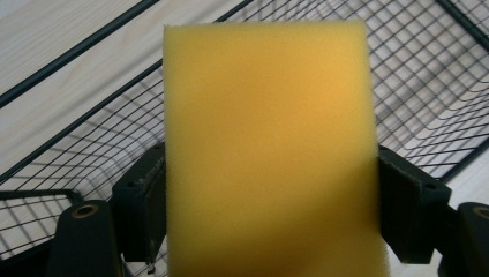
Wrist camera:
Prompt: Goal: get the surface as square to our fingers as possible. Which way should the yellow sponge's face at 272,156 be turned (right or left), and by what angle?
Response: Turn it 2° left.

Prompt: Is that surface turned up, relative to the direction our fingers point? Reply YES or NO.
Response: YES

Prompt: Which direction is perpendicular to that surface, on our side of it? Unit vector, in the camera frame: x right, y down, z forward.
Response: x=0.03, y=-0.04, z=-1.00

